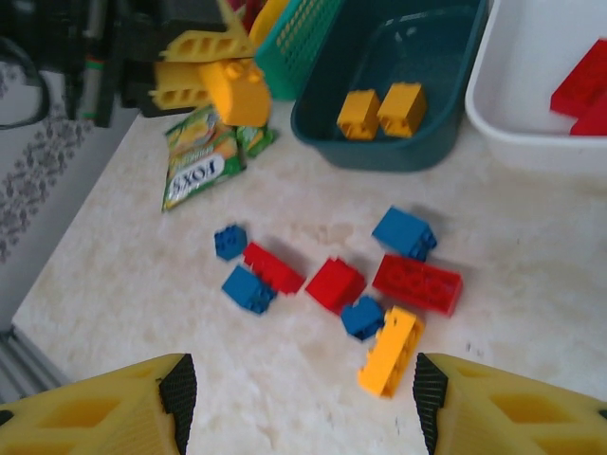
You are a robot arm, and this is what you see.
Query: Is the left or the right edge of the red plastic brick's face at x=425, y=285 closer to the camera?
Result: the right edge
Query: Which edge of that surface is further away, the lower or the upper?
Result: the upper edge
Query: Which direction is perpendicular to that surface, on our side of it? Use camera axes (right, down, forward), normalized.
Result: x=-0.55, y=-0.34, z=-0.77
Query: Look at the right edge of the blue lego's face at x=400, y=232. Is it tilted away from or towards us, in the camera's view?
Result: towards us
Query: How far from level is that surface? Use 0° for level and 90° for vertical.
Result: 1 degree
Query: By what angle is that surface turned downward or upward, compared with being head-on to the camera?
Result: upward by 24 degrees
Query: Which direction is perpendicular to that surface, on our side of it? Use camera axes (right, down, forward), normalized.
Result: x=-0.48, y=-0.41, z=-0.77
